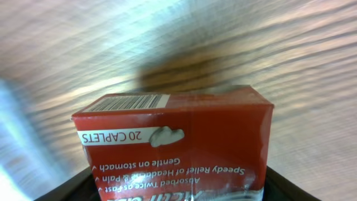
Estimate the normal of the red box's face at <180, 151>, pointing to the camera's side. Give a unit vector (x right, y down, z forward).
(0.00, 0.27, -0.96)
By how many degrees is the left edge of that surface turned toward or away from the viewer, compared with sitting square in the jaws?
0 deg
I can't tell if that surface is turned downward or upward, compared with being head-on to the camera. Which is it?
Downward
